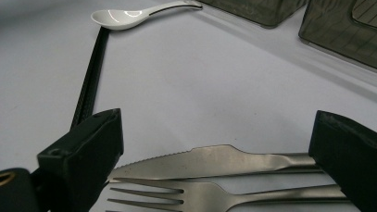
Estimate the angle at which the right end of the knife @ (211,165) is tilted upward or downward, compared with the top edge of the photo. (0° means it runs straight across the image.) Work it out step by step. Ends: right (319,159); left (109,169)
Result: up by 3°
